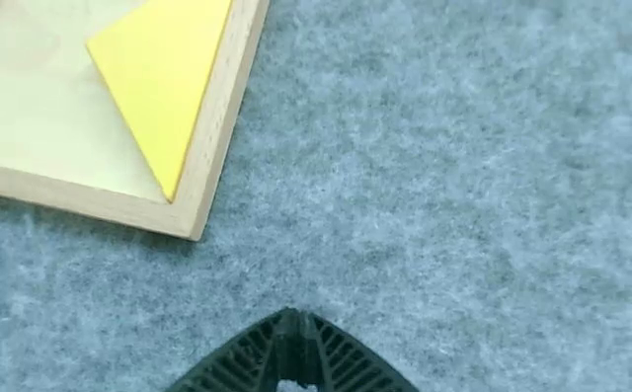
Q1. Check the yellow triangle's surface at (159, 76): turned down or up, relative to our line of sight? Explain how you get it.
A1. Normal (right, down, forward): (-0.14, -0.25, -0.96)
Result: Up.

